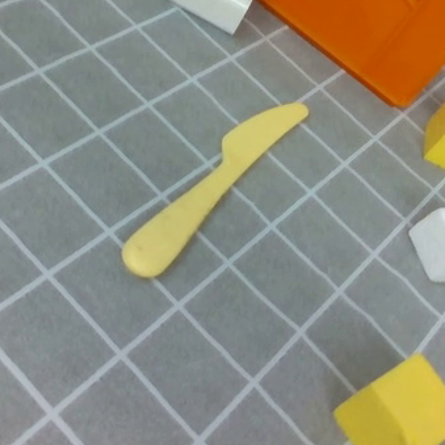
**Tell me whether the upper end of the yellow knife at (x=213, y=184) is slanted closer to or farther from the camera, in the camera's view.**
Farther from the camera.

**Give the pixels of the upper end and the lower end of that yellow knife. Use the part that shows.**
(x=293, y=94) and (x=133, y=273)

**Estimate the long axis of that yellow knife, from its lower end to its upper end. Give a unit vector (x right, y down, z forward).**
x=0.45, y=-0.55, z=0.70

